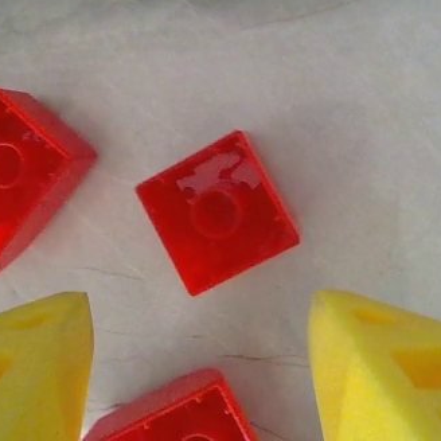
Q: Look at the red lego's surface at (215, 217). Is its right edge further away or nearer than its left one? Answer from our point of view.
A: nearer
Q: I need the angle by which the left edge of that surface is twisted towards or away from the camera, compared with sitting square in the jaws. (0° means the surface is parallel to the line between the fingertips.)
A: 10° away
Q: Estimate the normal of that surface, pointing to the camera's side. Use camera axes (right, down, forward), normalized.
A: [-0.13, 0.11, -0.98]
